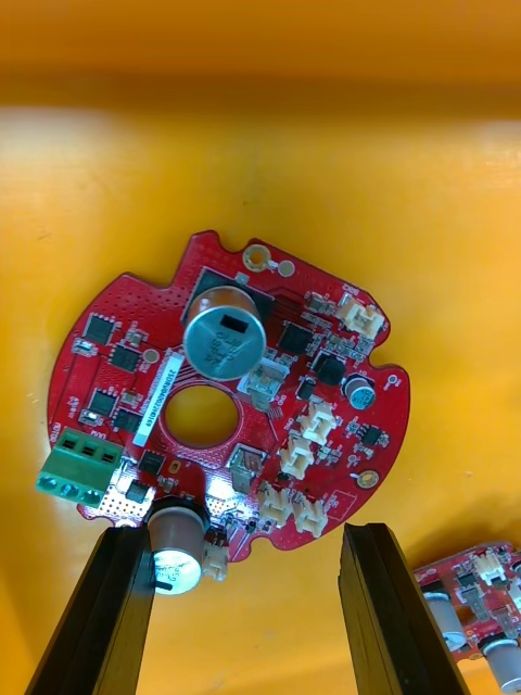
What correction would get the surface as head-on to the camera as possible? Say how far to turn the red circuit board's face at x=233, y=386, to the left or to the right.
Turn it 7 degrees to the left.
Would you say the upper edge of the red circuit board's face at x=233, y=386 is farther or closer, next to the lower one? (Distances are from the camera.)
Closer.
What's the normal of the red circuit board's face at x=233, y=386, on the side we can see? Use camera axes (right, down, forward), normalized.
(0.16, 0.41, -0.90)
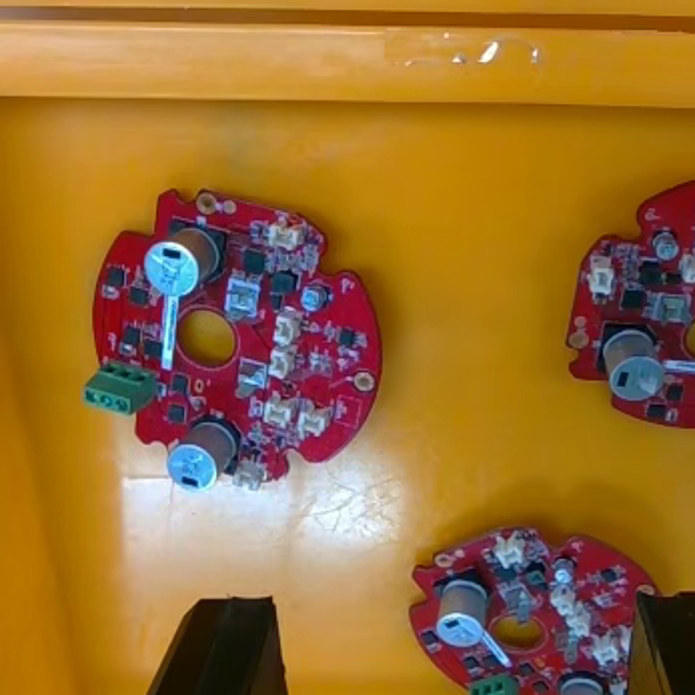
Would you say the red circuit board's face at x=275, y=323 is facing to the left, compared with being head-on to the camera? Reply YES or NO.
YES
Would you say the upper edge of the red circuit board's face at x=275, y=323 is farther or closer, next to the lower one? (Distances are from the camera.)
Closer.
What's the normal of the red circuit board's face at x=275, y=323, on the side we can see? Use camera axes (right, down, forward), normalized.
(-0.27, 0.41, -0.87)
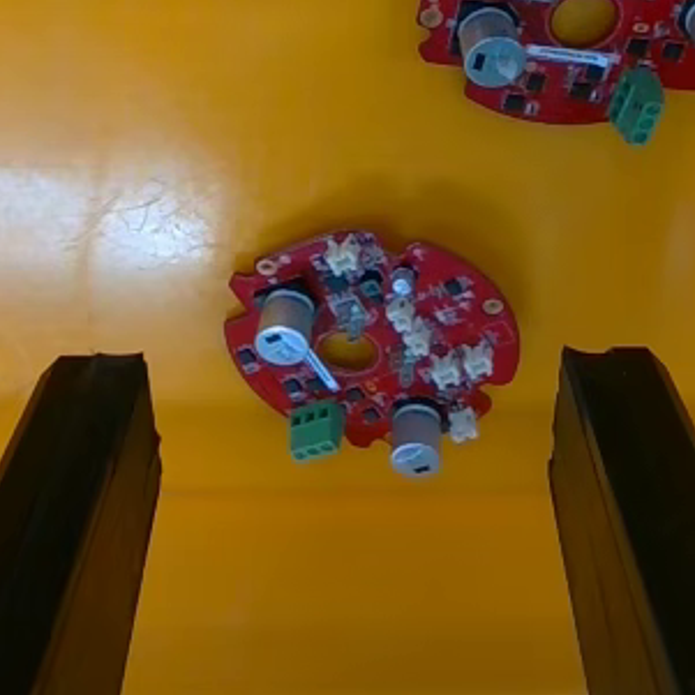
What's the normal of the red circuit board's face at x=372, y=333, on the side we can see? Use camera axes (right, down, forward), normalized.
(-0.06, 0.75, -0.66)
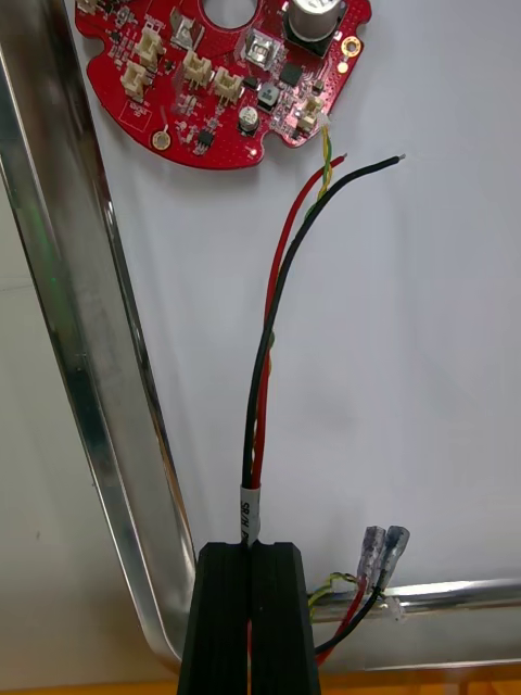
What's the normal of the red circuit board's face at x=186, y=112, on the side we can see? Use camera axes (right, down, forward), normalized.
(0.00, 0.11, -0.99)
